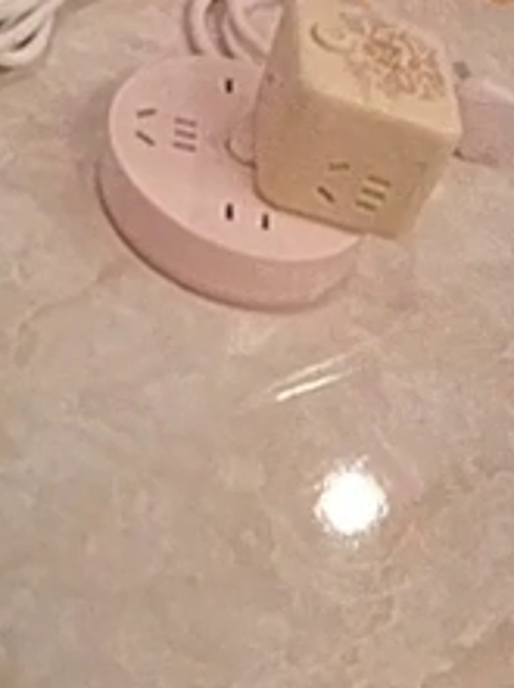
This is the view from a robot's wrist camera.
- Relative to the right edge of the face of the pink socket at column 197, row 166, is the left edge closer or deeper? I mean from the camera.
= closer
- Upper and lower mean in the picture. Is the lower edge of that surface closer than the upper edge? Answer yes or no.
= yes
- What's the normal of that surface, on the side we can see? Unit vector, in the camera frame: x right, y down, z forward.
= [0.30, -0.55, -0.78]
